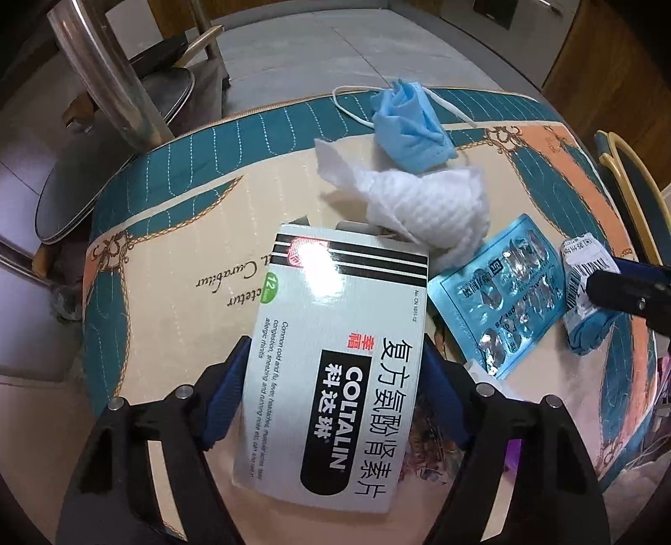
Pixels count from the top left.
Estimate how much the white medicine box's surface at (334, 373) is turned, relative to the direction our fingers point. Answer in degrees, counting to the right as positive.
-2

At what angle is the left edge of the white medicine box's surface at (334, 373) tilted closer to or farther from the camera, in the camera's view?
0°

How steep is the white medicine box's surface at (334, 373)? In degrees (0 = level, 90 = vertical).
3°

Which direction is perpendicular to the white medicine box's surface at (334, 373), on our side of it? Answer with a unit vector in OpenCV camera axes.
[0.00, -0.33, -0.94]

